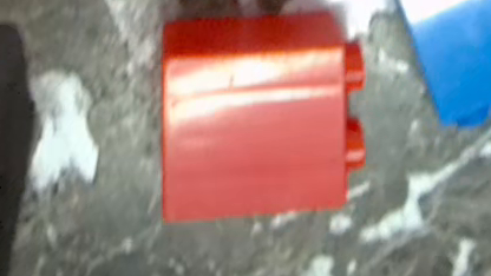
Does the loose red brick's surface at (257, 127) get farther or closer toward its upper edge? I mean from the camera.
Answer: Closer
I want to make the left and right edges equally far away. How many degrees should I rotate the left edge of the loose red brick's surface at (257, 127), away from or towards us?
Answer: Turn it 6 degrees away from us
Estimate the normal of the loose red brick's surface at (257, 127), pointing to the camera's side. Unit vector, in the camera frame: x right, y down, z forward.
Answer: (0.07, 0.53, -0.85)
